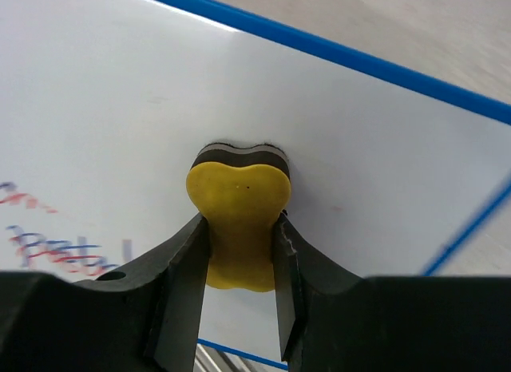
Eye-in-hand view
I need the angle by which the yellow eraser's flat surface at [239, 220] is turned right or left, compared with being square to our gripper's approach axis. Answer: 3 degrees left
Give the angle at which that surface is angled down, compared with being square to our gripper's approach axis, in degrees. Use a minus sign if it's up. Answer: -20
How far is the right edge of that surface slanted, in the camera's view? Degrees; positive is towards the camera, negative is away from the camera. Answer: 6
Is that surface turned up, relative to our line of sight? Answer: no
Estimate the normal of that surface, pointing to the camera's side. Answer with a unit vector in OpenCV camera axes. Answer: x=-0.05, y=0.52, z=-0.86
